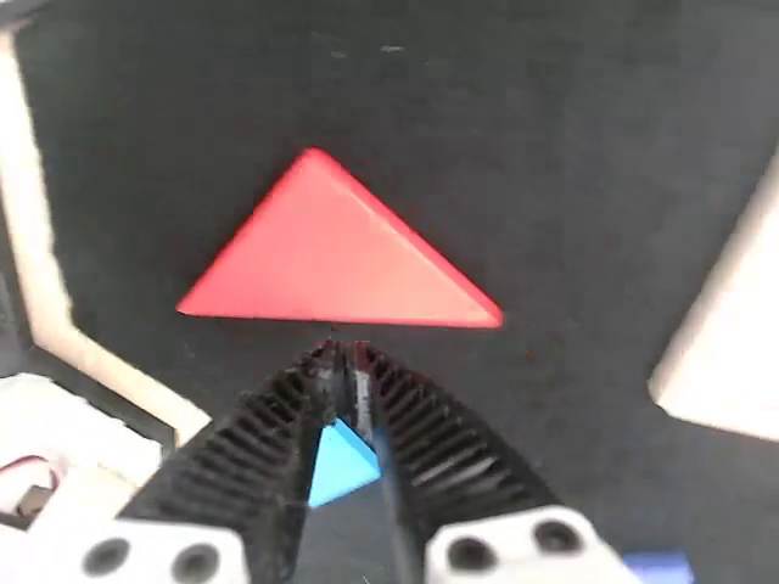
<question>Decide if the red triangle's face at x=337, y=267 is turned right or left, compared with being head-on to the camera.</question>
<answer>left</answer>
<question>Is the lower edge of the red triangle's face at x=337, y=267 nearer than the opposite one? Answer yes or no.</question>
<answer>no</answer>
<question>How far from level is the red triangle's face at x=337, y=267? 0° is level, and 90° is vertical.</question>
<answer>2 degrees</answer>
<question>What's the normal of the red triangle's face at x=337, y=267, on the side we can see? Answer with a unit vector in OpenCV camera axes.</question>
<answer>x=-0.15, y=0.55, z=-0.82</answer>
